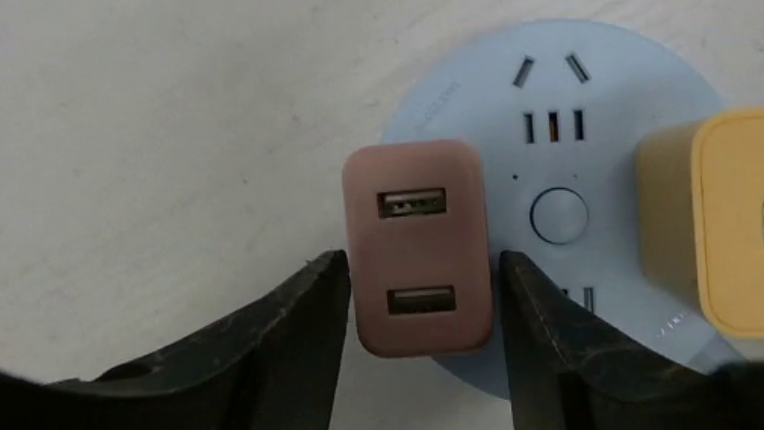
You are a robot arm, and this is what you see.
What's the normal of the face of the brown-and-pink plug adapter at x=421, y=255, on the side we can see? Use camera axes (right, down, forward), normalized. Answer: [-0.13, 0.09, -0.99]
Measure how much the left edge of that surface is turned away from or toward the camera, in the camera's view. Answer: 3 degrees away.
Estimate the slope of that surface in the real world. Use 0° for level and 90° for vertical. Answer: 3 degrees.
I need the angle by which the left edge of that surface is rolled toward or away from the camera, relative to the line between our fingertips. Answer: 1 degree away.
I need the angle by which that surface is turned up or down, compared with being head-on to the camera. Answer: 9 degrees down.
